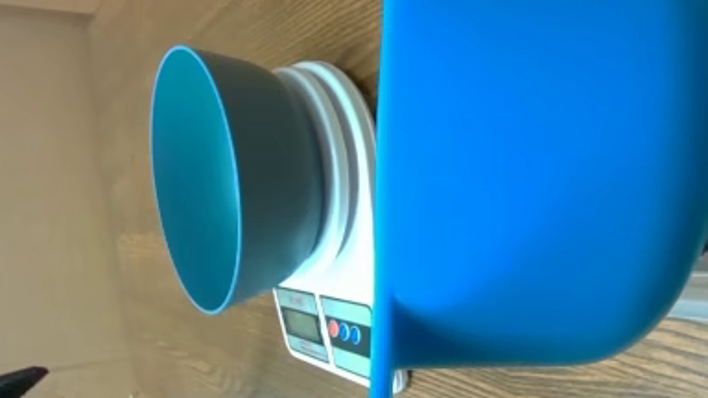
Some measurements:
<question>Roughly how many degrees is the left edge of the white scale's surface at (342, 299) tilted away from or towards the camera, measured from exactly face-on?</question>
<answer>Away by 60°.</answer>
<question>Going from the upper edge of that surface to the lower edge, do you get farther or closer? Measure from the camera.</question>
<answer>Farther.</answer>
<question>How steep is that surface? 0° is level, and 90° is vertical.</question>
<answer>5°.</answer>
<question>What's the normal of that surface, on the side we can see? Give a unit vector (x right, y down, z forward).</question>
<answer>(-0.83, 0.15, -0.54)</answer>
